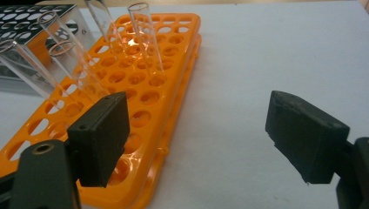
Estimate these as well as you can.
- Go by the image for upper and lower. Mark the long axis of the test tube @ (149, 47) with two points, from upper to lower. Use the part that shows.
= (137, 3) and (159, 85)
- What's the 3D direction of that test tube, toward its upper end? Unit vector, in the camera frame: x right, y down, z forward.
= (-0.10, -0.66, -0.75)
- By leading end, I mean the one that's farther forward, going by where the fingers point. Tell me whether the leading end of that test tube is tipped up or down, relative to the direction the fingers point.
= down
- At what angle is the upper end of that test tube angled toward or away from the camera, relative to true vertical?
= away by 2°
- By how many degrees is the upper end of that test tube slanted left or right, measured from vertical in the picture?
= left by 15°
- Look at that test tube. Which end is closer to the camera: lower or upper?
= upper
